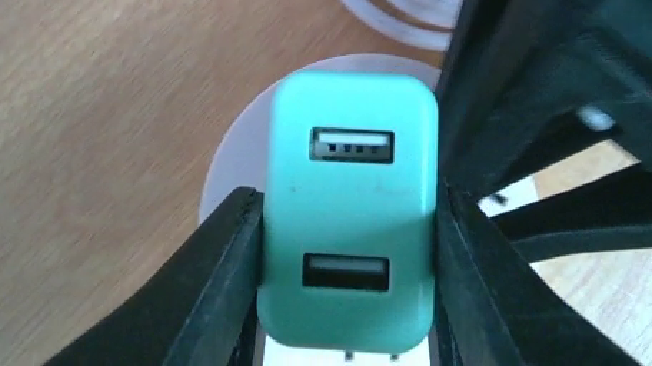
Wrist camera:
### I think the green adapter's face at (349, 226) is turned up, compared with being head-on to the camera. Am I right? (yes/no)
No

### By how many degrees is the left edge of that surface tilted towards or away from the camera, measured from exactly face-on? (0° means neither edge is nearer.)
1° away from the camera

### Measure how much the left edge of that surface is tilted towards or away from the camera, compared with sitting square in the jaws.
1° away from the camera

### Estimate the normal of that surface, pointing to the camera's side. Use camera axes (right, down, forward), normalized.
(-0.06, 0.10, -0.99)

